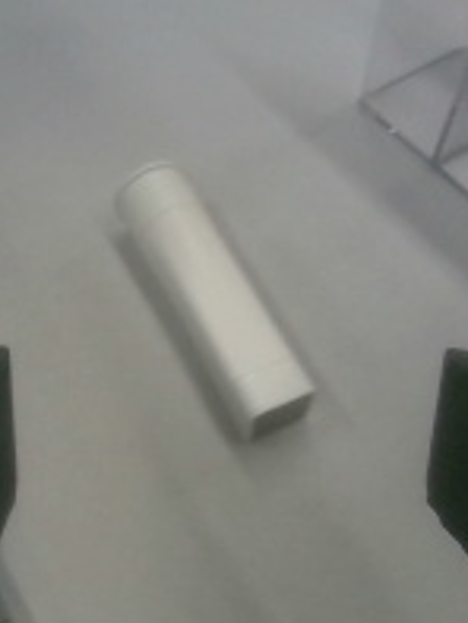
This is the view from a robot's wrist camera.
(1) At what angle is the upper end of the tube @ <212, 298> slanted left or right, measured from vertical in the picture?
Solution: 31 degrees left
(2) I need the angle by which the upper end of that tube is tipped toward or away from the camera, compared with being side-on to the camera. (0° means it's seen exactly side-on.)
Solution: 29 degrees away
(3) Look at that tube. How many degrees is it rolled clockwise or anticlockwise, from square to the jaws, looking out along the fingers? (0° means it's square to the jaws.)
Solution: 35 degrees anticlockwise
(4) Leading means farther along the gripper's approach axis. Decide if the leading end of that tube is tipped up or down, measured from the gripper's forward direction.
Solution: up
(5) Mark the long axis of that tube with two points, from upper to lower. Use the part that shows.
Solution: <136, 172> and <287, 423>
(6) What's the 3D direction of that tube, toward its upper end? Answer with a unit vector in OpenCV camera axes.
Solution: [-0.47, -0.77, 0.44]
